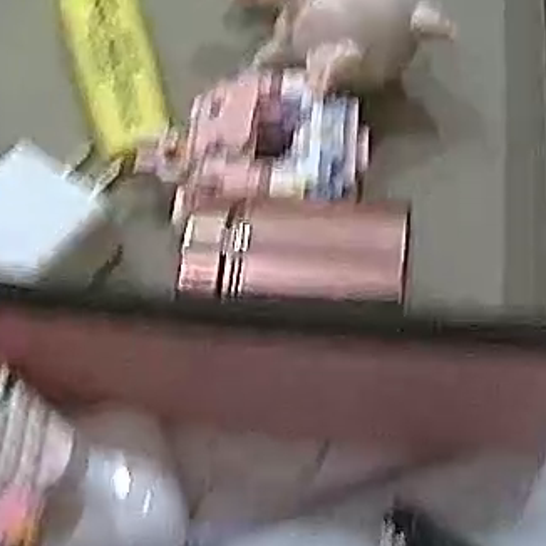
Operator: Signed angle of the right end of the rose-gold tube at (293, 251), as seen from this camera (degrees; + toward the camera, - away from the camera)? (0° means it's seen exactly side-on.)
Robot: 6
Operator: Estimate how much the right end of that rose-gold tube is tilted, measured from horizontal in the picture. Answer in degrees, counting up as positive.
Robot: -2
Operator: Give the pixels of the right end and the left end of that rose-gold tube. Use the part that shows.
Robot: (407, 254) and (179, 247)
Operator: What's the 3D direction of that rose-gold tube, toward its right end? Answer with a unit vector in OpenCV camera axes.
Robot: x=0.99, y=0.04, z=-0.13
